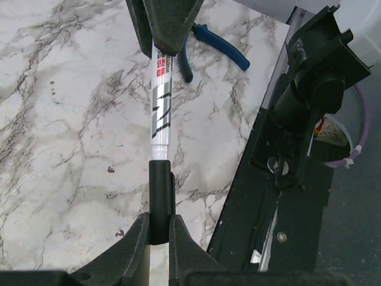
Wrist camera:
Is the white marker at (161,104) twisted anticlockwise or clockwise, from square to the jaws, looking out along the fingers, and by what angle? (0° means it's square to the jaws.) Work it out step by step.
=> Ends: upper (163,44); lower (159,160)
Axis, lower to upper (right, down, forward): [0.04, -1.00, 0.00]
Fingers: [-0.04, -0.67, 0.74]
Result: Clockwise by 3 degrees
